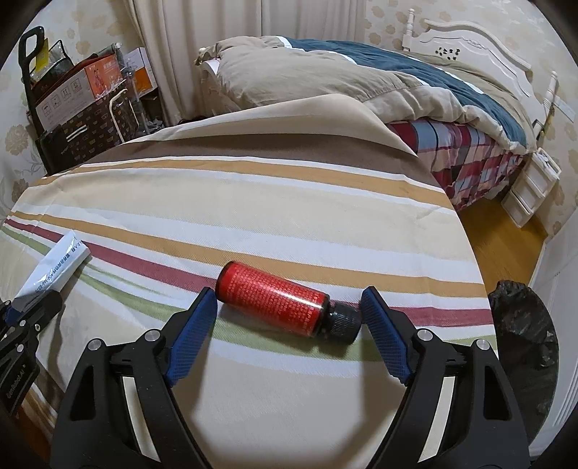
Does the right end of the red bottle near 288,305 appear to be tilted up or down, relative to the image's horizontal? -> down
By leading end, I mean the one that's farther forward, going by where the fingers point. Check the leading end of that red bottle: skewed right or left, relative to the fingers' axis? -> left
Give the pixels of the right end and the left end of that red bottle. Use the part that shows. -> 359,330 and 219,275
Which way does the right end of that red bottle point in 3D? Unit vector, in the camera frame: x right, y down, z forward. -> x=0.93, y=0.33, z=-0.17
